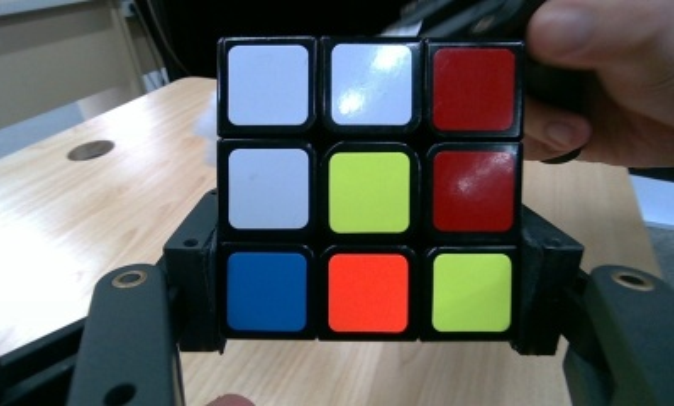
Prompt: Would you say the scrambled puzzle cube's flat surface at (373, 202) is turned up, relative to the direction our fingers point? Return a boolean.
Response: True

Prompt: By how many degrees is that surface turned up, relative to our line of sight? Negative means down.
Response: -5

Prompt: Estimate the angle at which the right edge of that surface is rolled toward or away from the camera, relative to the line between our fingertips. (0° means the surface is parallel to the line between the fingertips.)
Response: 2° toward

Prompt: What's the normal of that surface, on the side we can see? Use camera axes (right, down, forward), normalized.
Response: x=0.03, y=0.08, z=-1.00

